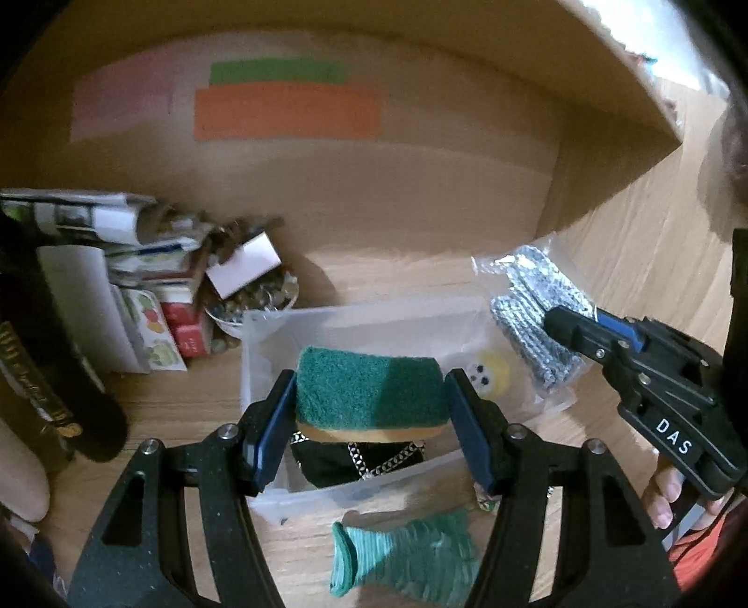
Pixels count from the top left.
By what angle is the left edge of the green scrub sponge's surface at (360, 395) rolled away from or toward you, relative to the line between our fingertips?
11 degrees toward.

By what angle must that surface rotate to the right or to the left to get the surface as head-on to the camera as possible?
Turn it 11 degrees left.

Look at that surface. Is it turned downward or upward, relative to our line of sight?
Up.

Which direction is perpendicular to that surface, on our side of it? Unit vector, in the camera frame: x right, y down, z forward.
[0.22, -0.60, -0.77]

